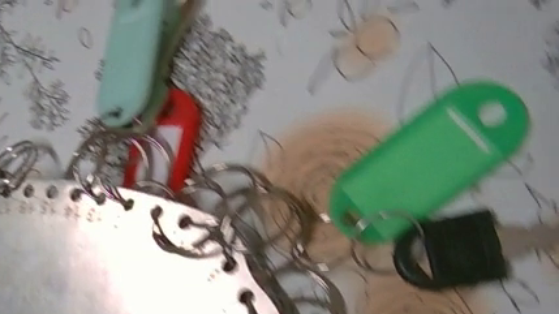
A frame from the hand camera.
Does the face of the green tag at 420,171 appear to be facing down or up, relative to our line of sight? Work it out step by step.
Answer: Normal (right, down, forward): x=-0.15, y=-0.37, z=-0.92
Result: Up
